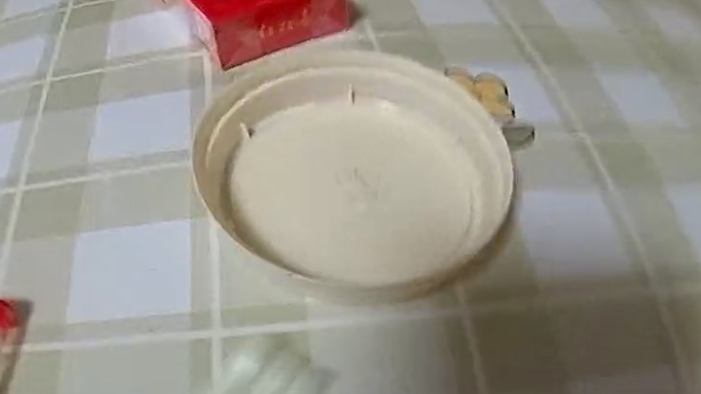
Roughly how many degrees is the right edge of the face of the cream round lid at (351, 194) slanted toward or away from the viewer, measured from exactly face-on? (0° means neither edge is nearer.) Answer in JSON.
{"direction": "away", "degrees": 2}
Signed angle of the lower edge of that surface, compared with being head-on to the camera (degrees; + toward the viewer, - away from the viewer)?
39
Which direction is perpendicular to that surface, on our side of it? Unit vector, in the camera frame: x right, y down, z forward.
(0.02, -0.63, -0.78)
